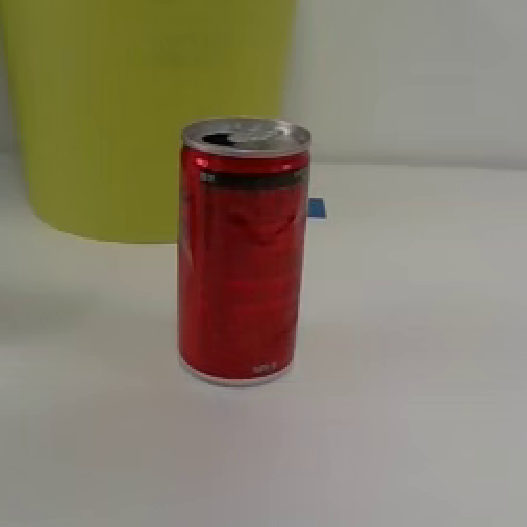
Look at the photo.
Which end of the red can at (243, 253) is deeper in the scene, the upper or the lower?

the lower end

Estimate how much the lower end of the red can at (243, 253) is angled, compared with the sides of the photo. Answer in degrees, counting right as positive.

-3

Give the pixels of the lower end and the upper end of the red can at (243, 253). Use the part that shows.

(236, 384) and (250, 118)

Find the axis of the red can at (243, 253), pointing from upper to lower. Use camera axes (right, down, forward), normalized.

x=-0.06, y=0.90, z=0.42

